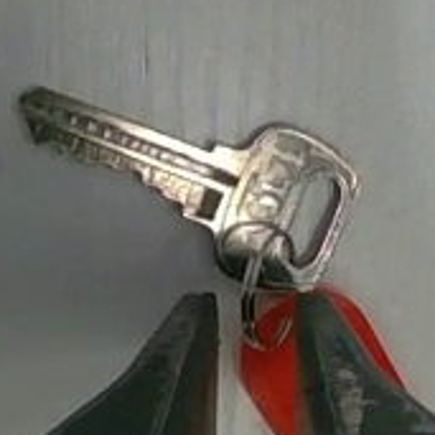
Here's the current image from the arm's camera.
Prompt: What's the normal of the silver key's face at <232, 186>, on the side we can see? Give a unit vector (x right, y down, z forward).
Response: [0.31, 0.22, -0.93]

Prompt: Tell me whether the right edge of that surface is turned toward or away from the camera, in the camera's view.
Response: Away from the camera

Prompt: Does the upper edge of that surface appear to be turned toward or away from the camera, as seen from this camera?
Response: Toward the camera

